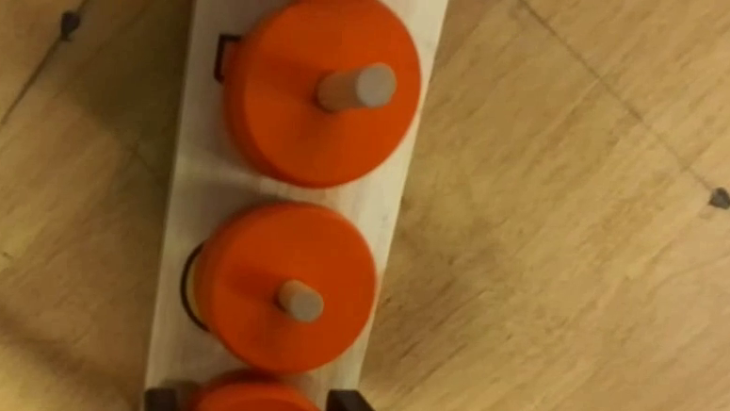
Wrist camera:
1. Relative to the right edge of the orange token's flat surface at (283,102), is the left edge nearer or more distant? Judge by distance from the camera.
nearer
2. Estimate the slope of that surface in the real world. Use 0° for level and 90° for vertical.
4°
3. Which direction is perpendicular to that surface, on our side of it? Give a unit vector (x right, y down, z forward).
(0.29, 0.20, -0.94)
